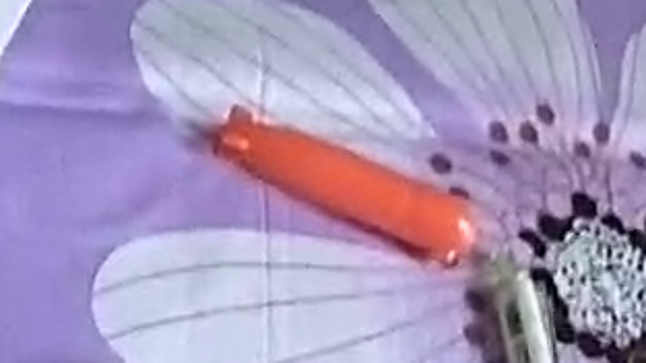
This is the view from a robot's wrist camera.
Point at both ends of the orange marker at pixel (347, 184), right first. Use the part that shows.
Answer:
(477, 242) and (214, 128)
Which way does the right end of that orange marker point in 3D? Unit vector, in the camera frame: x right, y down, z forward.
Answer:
(0.92, 0.38, 0.08)
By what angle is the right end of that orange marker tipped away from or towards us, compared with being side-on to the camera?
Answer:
6 degrees away from us.
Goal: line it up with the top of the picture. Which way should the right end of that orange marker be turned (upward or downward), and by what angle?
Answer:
Turn it 24 degrees upward.
